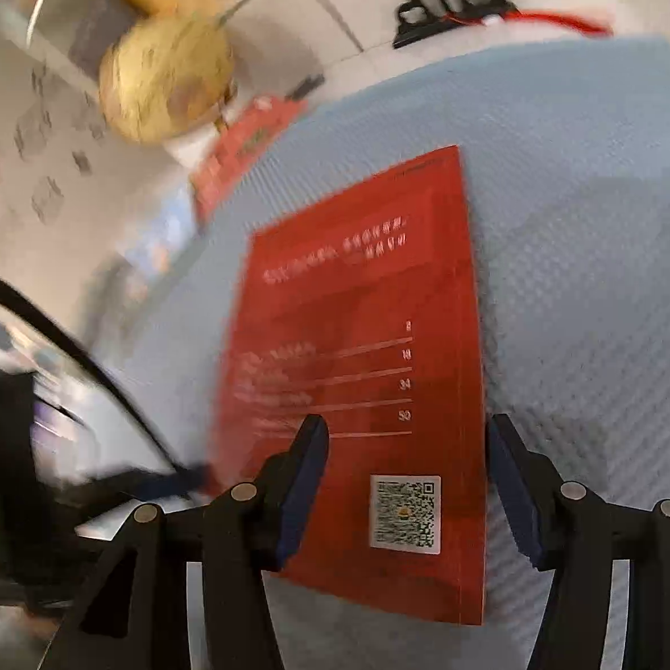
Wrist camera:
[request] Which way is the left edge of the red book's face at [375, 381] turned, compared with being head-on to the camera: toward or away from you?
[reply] away
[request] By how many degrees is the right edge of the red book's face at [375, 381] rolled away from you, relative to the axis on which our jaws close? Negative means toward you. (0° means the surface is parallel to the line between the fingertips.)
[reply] -27
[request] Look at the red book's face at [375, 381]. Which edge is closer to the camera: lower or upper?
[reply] lower
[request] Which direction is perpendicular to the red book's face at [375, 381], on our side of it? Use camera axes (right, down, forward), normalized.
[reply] [-0.60, -0.37, -0.71]
